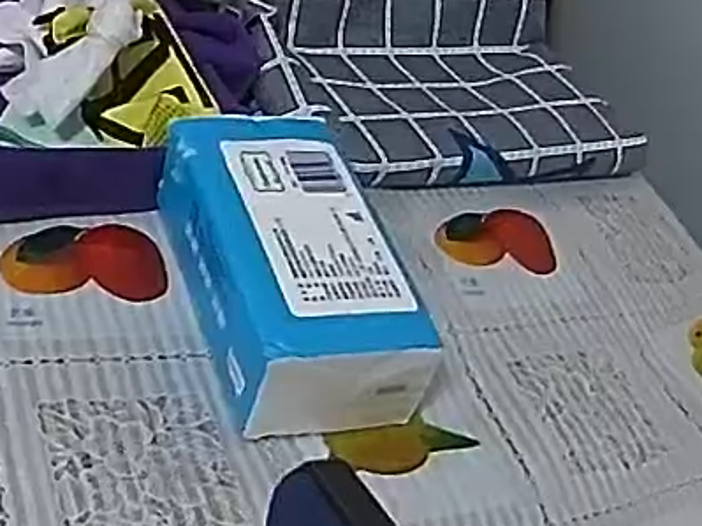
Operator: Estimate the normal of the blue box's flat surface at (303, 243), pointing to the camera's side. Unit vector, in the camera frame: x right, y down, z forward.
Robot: x=0.31, y=-0.70, z=-0.64
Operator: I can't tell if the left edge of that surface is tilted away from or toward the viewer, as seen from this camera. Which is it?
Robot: toward
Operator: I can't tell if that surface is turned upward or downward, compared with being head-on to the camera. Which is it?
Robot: up
